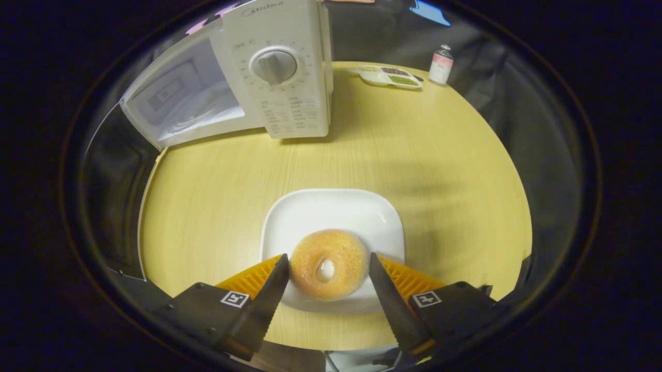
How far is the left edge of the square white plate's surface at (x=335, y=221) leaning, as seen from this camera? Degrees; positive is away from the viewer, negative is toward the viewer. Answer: 3
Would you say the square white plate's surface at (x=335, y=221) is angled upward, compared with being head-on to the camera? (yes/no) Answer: yes
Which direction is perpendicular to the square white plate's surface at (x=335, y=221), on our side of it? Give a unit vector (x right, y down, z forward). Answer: x=-0.08, y=-0.40, z=-0.92
